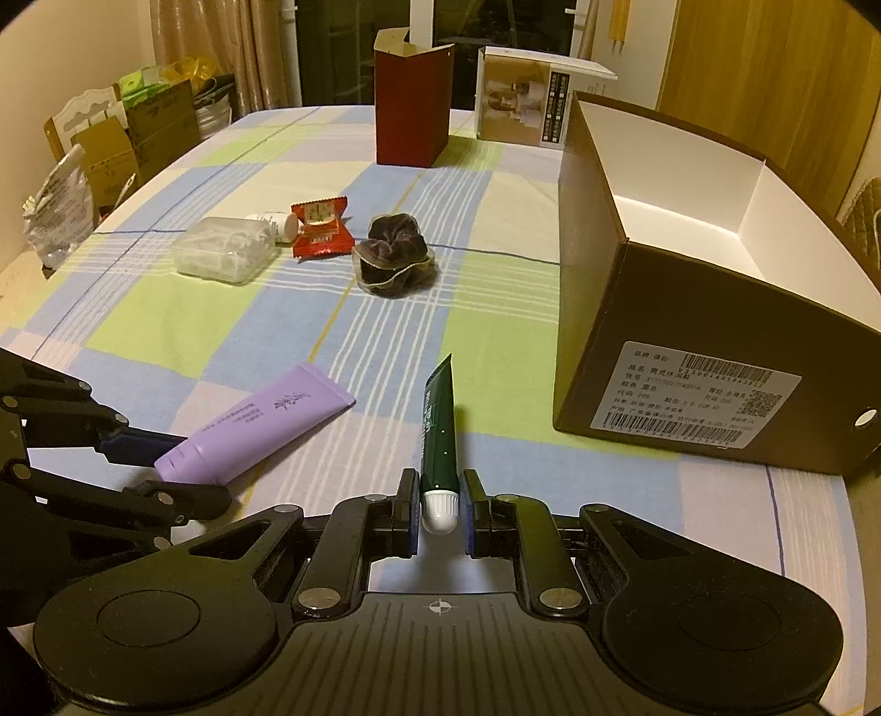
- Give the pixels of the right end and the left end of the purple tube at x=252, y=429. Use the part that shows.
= x=340, y=373 and x=166, y=487
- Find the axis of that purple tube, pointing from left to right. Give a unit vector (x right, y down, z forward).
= [0.54, -0.40, 0.74]
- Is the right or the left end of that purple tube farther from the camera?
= right
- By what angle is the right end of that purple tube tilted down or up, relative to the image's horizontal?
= up by 33 degrees
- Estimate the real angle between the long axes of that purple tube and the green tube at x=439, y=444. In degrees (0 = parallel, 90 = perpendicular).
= 34 degrees
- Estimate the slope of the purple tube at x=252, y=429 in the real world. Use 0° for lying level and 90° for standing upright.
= 16 degrees
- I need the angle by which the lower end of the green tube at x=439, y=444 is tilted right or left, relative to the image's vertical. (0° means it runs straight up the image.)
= right by 1 degree
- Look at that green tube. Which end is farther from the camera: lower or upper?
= upper
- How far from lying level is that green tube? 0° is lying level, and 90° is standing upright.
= 13 degrees
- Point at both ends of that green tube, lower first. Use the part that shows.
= x=440, y=533 and x=438, y=354
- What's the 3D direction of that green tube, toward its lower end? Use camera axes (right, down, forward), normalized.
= [0.01, 0.58, -0.81]
